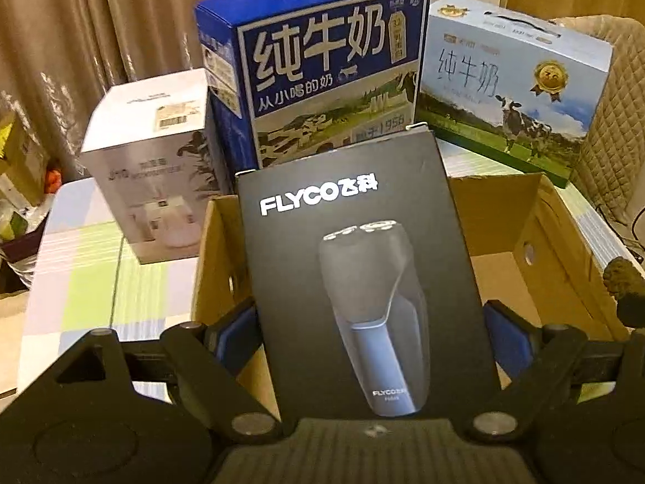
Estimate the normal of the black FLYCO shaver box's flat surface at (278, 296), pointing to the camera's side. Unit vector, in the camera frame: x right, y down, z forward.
(-0.17, -0.18, -0.97)

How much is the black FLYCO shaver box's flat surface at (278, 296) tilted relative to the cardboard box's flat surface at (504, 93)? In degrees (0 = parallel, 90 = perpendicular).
62 degrees.

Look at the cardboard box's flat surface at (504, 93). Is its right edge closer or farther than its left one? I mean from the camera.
Closer.

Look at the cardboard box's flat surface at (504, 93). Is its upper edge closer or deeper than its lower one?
Closer.

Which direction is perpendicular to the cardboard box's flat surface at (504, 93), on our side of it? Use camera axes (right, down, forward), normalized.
(-0.60, 0.63, -0.49)

